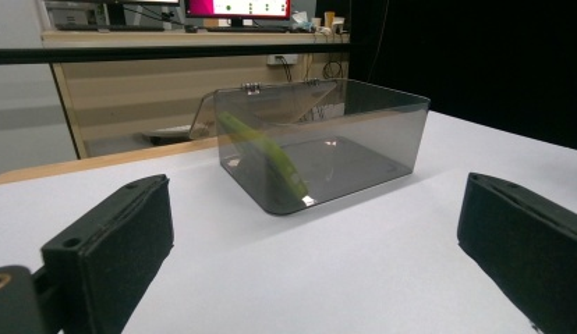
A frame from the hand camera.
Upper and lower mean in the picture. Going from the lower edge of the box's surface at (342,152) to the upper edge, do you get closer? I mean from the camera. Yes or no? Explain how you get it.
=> Normal (right, down, forward): x=0.51, y=0.41, z=-0.75
Result: yes
